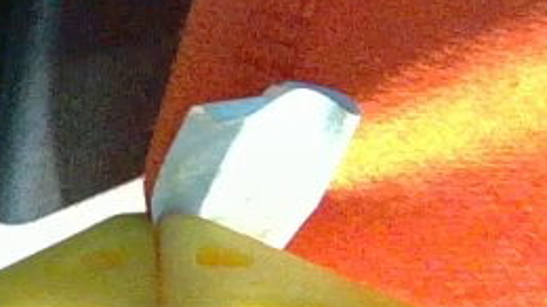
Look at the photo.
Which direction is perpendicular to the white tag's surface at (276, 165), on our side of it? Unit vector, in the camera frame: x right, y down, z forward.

(0.65, 0.40, -0.65)

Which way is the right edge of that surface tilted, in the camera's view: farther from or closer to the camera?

Farther

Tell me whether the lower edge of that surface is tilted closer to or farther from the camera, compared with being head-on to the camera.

Farther

